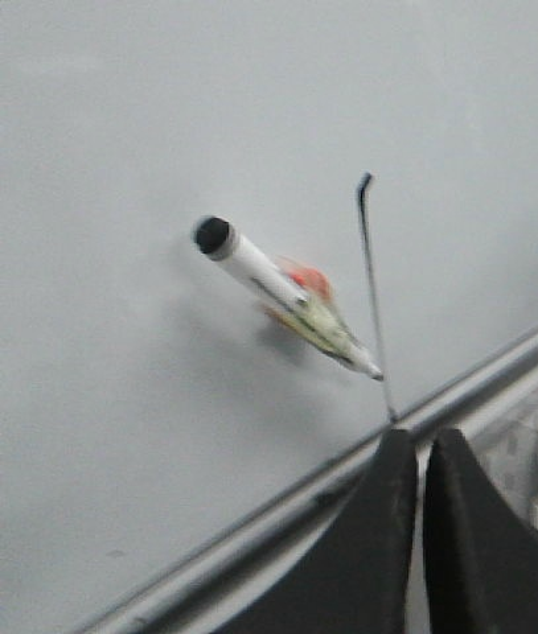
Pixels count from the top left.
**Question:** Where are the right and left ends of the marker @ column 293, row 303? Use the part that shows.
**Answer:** column 382, row 380 and column 199, row 223

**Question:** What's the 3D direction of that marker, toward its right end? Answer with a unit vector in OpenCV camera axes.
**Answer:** [0.57, 0.47, 0.67]

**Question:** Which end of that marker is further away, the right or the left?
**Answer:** Right.

